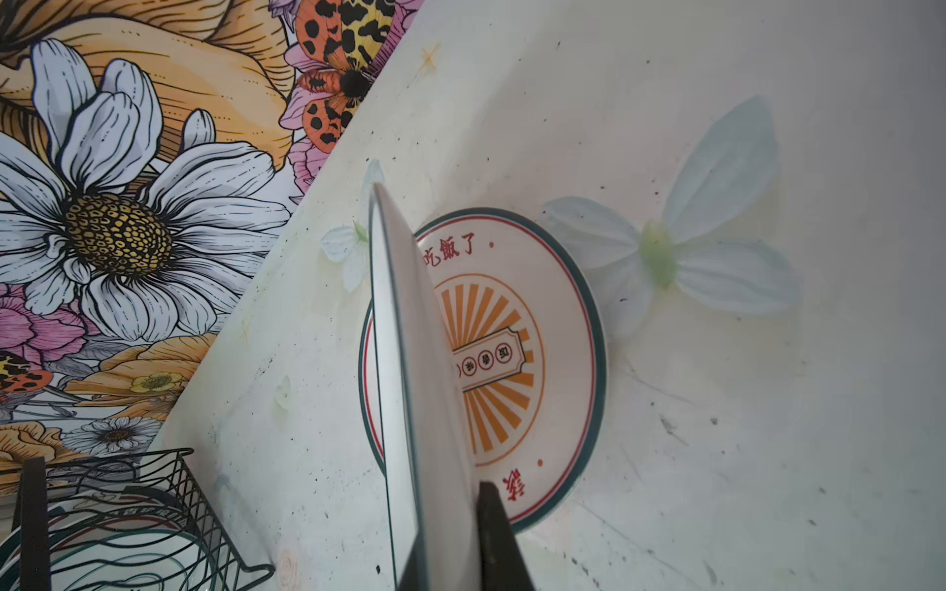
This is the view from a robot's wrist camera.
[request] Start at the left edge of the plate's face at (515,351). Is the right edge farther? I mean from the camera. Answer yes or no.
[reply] No
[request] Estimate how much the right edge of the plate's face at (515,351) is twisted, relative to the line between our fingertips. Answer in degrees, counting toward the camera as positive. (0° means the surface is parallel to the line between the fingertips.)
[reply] 37
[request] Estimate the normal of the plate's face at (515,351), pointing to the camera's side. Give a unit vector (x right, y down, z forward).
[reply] x=-0.58, y=-0.15, z=-0.80
